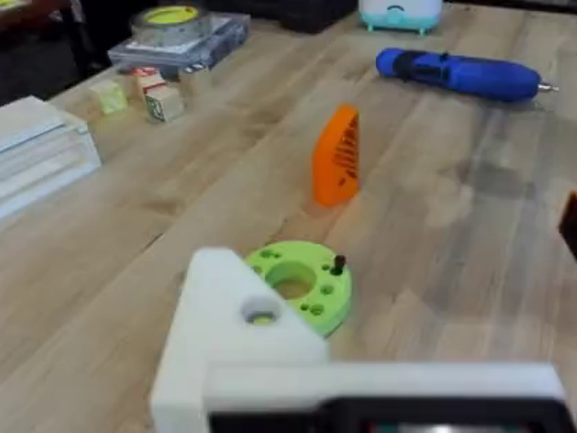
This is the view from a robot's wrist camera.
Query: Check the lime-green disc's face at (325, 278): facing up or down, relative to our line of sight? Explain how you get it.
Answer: Normal (right, down, forward): (-0.06, -0.77, -0.64)
Result: Up.
